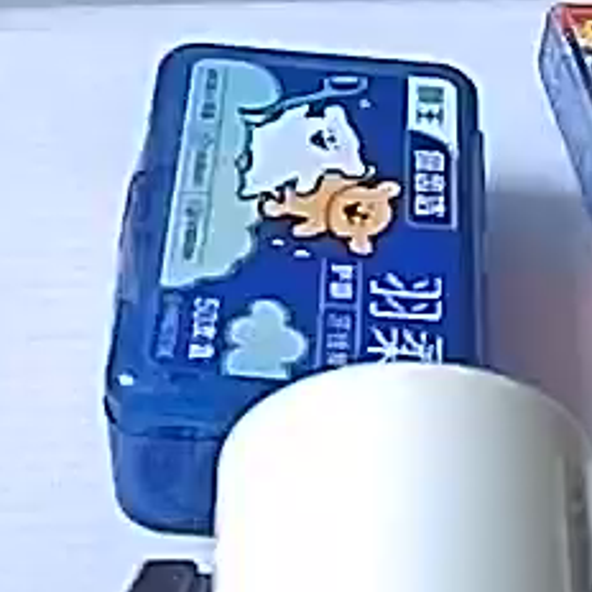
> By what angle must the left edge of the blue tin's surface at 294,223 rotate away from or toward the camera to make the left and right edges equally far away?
Turn it 5 deg away from the camera.
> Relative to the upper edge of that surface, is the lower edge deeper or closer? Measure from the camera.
Closer.
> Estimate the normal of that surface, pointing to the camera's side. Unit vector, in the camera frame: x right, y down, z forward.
[0.06, -0.71, -0.71]
